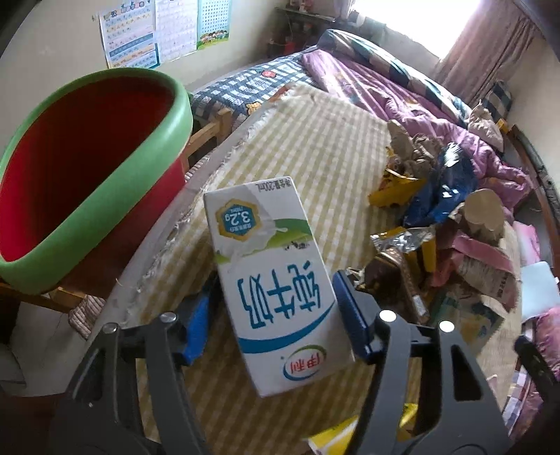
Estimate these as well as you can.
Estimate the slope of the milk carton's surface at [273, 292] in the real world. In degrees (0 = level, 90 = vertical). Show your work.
Normal (right, down, forward): [0.10, -0.35, -0.93]
Up: [0.19, -0.42, -0.89]
Result: 7 degrees
